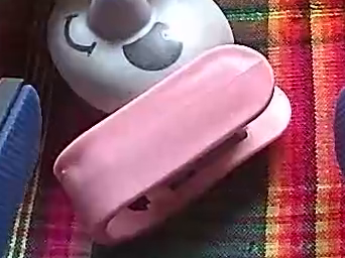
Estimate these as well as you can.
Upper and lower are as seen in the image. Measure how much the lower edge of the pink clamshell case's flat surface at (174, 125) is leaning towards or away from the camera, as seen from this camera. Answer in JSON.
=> {"direction": "towards", "degrees": 19}
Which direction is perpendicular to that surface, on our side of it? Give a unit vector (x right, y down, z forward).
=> [-0.20, -0.31, -0.93]
